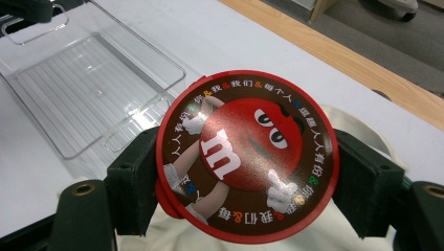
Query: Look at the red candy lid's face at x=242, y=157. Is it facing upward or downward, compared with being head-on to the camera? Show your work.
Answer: Normal (right, down, forward): (0.00, -0.29, -0.96)
Result: Up
